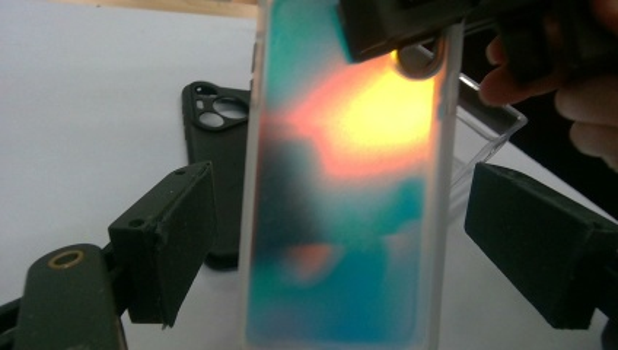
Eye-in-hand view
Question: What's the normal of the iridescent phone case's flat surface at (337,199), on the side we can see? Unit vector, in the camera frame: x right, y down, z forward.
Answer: [0.12, 0.00, -0.99]

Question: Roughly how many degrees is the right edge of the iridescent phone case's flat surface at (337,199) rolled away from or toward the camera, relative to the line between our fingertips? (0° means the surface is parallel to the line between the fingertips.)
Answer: 7° away from the camera

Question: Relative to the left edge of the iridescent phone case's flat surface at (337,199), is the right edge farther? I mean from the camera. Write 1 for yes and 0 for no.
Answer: 1

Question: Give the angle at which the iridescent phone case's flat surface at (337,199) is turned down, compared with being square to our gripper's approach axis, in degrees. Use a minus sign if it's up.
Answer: -18

